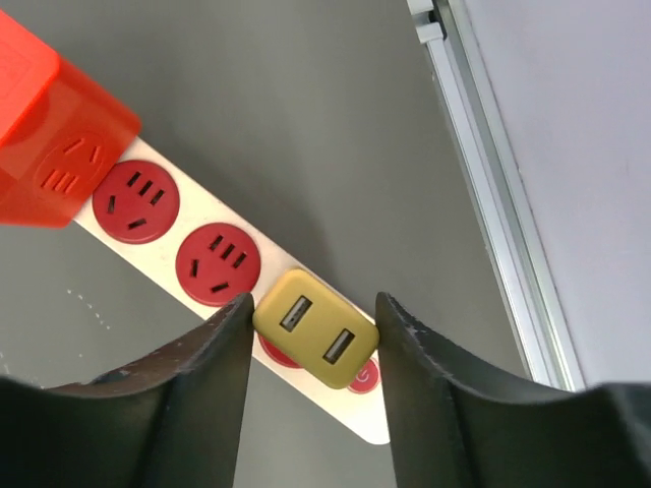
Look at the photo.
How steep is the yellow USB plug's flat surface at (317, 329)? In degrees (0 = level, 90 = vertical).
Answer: 3 degrees
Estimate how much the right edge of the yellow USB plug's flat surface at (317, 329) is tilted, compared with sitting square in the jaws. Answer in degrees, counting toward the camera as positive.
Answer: -2
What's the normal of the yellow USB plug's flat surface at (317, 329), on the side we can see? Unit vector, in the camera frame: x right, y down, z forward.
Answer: x=0.05, y=-0.07, z=-1.00
